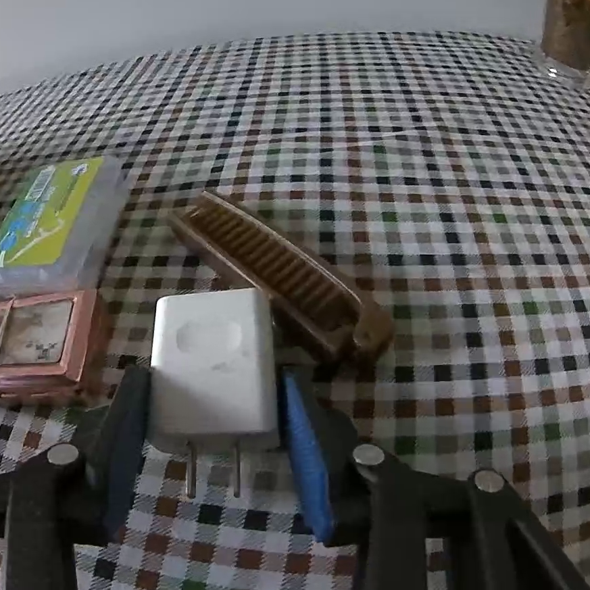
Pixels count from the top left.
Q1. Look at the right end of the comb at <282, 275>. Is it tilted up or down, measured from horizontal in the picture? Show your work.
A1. Ends: right <383, 350>; left <180, 202>
Result: Down

